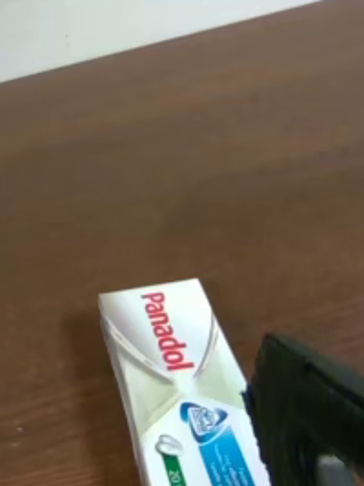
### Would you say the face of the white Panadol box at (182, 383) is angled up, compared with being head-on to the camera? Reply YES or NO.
YES

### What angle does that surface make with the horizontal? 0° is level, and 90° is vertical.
1°

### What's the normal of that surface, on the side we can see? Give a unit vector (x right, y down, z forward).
x=-0.02, y=-0.76, z=-0.65

